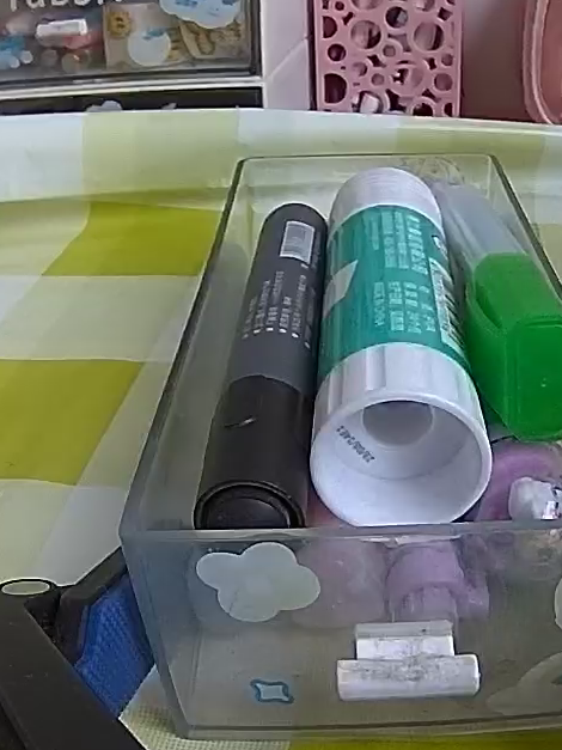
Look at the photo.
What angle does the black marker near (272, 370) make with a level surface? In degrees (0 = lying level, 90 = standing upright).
4 degrees.
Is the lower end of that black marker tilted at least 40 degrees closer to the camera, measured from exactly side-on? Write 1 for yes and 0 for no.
1
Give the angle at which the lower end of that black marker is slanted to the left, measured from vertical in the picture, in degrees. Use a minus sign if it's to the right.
10
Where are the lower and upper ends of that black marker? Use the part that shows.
(245, 536) and (302, 204)
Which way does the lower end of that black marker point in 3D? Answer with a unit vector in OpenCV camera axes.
(-0.09, 0.58, -0.81)
